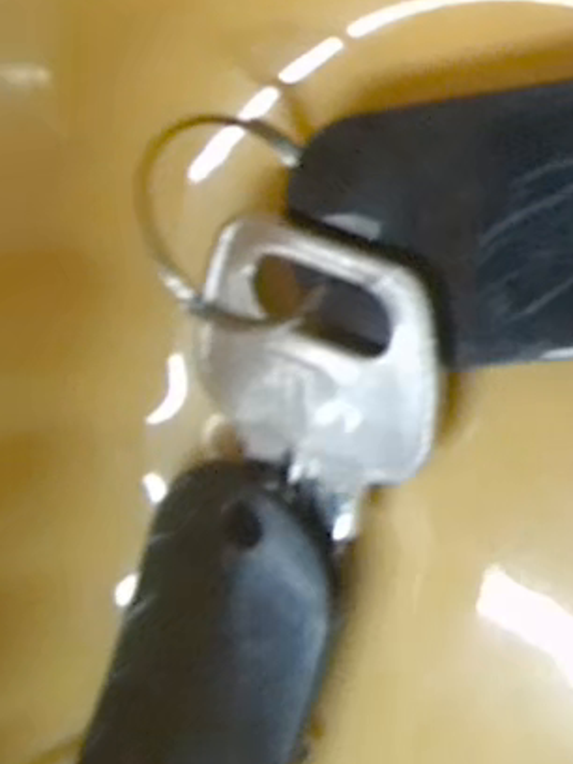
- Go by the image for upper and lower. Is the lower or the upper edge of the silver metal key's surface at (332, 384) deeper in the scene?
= Lower
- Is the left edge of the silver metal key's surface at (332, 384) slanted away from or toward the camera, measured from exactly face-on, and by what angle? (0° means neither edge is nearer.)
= 41° away
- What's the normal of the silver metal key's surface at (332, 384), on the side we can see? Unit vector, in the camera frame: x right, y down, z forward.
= [-0.64, 0.35, -0.68]
